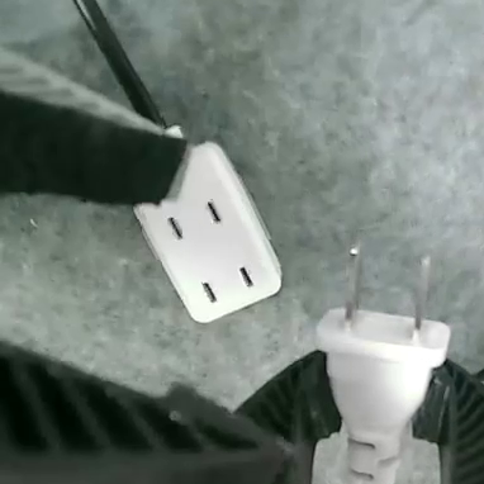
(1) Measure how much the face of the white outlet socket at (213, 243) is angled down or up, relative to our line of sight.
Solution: 12 degrees down
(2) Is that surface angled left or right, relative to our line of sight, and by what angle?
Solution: 6 degrees left
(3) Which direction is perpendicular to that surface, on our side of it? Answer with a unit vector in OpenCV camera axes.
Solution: x=-0.06, y=0.21, z=-0.98
